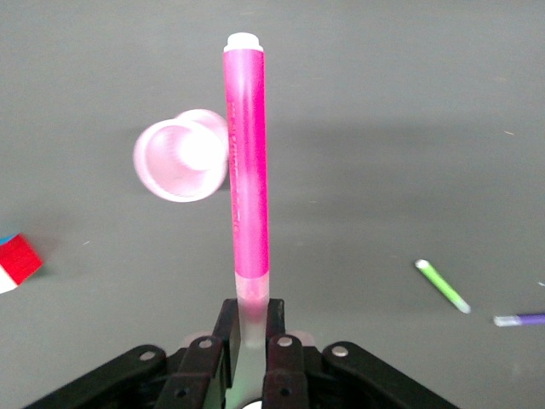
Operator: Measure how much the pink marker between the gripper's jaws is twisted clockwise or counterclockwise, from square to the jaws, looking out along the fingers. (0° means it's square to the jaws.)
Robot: 0 degrees.
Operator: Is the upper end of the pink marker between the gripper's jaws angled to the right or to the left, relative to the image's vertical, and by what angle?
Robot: 3 degrees left.
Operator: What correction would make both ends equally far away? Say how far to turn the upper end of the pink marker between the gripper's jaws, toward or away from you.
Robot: Turn it 16 degrees away from me.
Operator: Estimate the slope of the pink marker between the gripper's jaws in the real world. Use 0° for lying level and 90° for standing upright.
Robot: 6 degrees.
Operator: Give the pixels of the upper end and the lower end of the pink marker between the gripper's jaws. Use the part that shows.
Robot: (243, 32) and (255, 315)
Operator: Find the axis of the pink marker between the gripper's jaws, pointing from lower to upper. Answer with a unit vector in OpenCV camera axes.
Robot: (-0.02, -0.95, -0.31)
